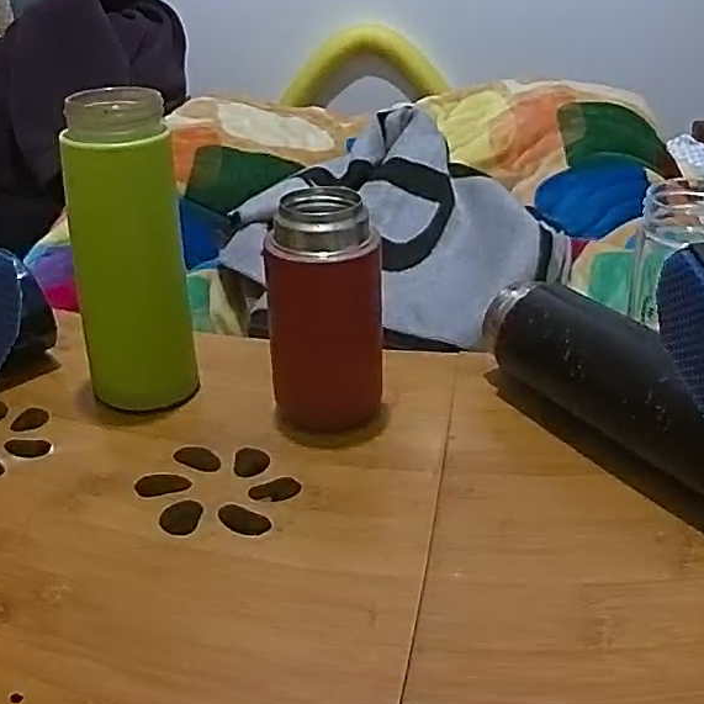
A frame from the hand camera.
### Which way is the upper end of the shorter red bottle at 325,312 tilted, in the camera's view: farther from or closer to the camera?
Closer to the camera

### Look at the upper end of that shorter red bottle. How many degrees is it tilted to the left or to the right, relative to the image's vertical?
2 degrees to the left

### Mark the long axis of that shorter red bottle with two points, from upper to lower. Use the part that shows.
321,186 and 329,438

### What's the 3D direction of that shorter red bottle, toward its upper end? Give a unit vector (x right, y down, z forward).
(-0.02, -0.88, -0.47)

